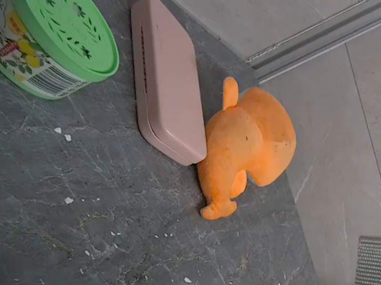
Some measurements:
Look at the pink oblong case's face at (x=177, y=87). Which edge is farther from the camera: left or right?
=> Right
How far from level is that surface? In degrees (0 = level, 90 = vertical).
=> 1°
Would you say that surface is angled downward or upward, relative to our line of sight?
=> Up
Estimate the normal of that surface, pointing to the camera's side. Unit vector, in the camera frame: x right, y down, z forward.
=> (0.77, -0.38, -0.51)
